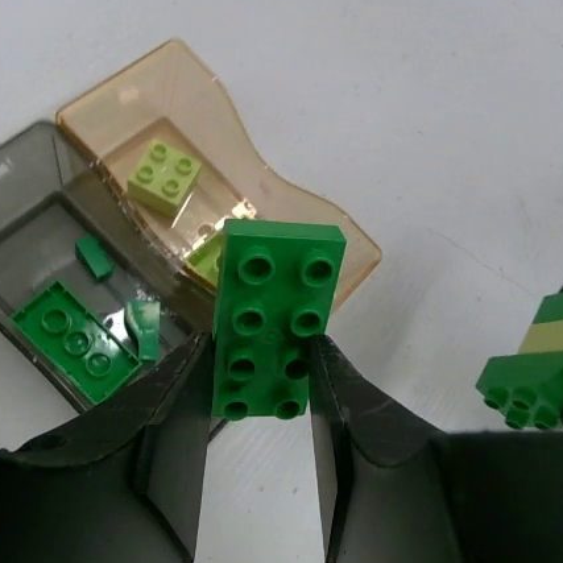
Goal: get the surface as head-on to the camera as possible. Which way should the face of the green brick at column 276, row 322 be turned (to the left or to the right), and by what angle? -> turn it 7 degrees to the left
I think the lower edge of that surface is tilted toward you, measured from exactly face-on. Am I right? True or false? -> false
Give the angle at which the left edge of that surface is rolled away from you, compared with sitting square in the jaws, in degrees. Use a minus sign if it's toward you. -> -6
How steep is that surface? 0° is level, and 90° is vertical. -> 46 degrees
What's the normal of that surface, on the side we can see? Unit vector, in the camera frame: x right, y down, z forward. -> (0.10, 0.50, -0.86)
